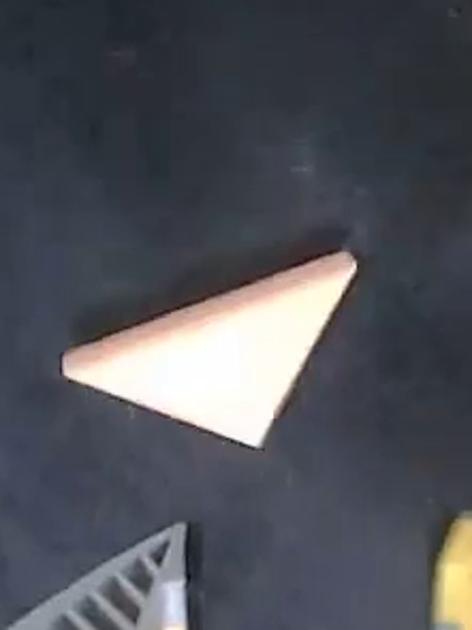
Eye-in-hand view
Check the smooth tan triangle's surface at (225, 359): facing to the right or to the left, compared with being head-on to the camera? To the right
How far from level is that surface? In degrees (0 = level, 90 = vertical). 2°
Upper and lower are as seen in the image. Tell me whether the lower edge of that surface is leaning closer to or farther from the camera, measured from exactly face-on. Farther from the camera
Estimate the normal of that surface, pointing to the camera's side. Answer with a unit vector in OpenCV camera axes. x=0.14, y=0.46, z=-0.88
